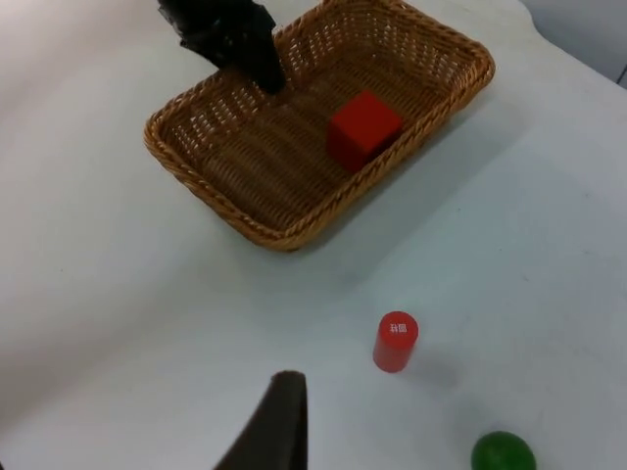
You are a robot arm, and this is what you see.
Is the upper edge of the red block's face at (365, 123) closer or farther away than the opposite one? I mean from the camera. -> Farther away.
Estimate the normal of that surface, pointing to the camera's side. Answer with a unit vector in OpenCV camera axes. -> (0.00, -0.49, -0.87)
